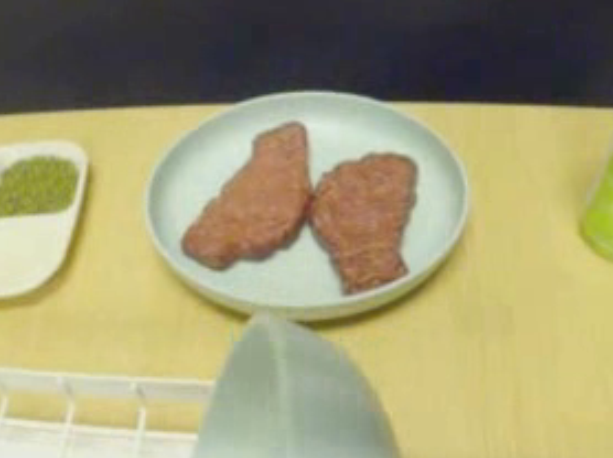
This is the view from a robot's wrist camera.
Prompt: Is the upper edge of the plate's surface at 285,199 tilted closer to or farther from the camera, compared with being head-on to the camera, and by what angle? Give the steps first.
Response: Normal (right, down, forward): x=-0.07, y=-0.70, z=-0.71
Result: farther from the camera by 48 deg

